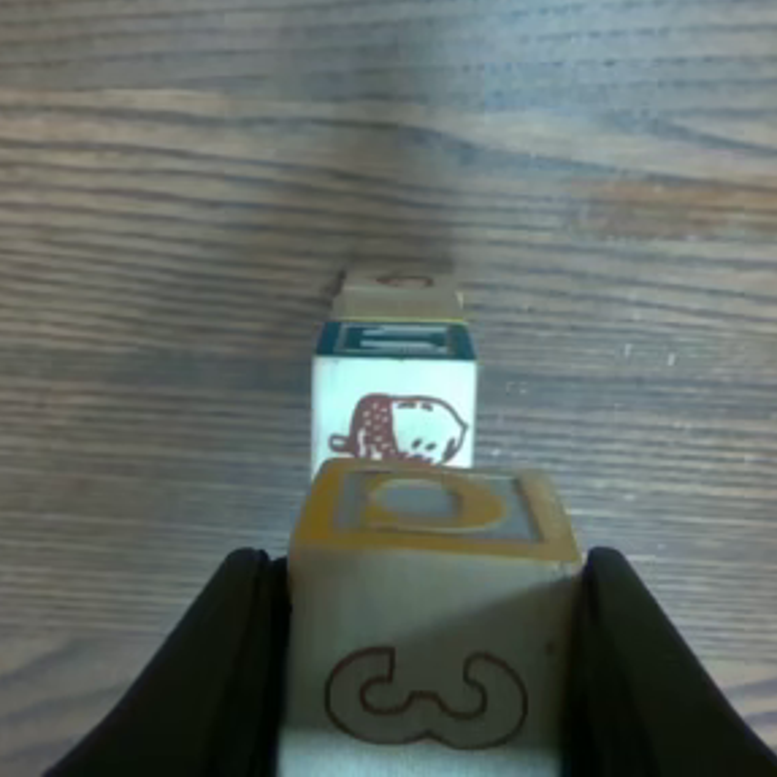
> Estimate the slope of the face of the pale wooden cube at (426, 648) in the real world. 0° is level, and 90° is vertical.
11 degrees
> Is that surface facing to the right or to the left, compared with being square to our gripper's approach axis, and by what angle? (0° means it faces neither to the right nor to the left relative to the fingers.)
to the left by 1 degree
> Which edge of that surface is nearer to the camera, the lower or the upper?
the upper edge
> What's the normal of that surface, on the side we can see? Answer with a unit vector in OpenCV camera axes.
(-0.04, 0.09, -1.00)
